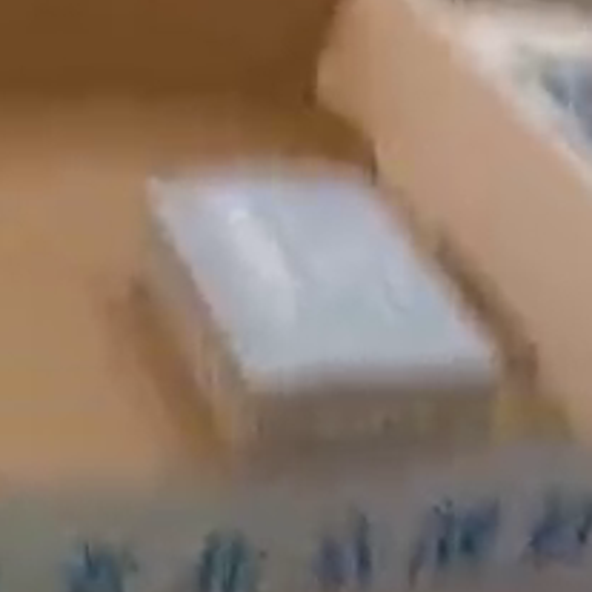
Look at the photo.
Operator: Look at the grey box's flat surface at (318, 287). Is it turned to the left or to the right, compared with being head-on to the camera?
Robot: right
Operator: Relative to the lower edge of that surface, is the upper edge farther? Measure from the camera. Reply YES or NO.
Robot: YES
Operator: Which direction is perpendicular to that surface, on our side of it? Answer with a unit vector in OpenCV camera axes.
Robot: (0.18, -0.82, -0.54)
